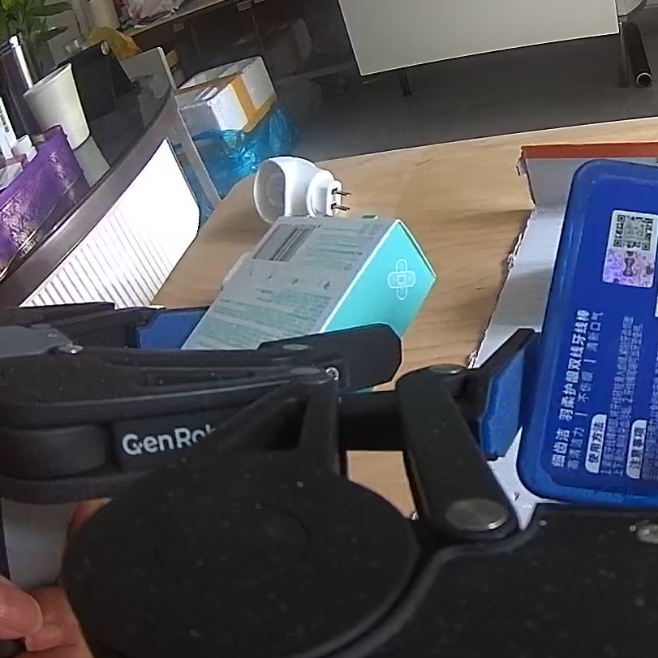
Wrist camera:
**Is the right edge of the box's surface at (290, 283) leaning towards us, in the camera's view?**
yes

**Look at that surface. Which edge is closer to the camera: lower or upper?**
lower

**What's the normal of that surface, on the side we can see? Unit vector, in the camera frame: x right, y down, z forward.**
x=-0.54, y=-0.60, z=-0.59

